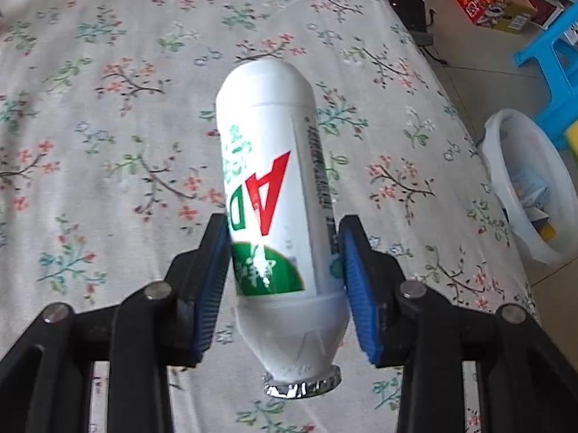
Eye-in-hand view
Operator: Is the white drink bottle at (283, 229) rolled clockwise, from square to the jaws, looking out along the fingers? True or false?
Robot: false
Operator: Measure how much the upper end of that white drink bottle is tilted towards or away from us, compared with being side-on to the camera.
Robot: 6° away
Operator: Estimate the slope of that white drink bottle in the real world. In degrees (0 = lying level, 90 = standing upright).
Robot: 9°
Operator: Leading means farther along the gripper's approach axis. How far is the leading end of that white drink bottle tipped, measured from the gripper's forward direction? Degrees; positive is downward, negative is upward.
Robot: -55
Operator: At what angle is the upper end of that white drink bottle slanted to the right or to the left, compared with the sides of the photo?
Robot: 8° left
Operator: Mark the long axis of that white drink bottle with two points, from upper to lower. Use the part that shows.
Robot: (260, 58) and (308, 396)
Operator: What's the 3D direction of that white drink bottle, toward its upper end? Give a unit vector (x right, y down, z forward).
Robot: x=-0.14, y=-0.98, z=0.11
